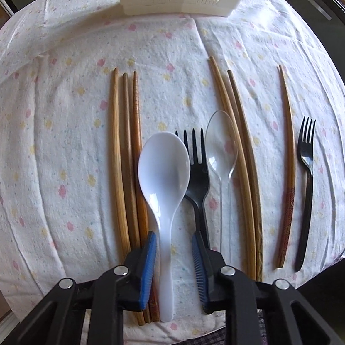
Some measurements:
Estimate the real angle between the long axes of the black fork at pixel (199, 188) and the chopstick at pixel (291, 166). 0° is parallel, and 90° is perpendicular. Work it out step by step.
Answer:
Ends: lower (200, 248); upper (196, 128)
Axis, upper to lower (right, down, forward): (0.04, 0.99, -0.10)
Other ends: upper (278, 65); lower (278, 267)
Other axis, lower to upper: (0.08, -0.99, 0.10)
Result: 7°
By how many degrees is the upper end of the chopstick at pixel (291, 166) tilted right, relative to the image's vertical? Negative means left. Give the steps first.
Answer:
Ends: upper (278, 65); lower (278, 267)
Result: 0
